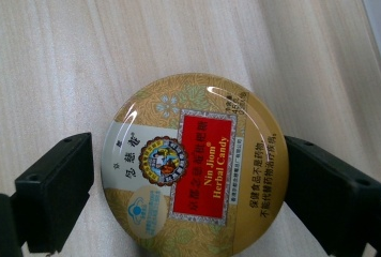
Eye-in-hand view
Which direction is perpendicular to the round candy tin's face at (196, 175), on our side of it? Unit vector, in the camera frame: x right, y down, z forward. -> x=0.09, y=-0.08, z=-0.99
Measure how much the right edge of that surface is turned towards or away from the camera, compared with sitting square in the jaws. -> Towards by 3°.
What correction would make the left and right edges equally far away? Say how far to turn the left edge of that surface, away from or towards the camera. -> Turn it away from the camera by 6°.
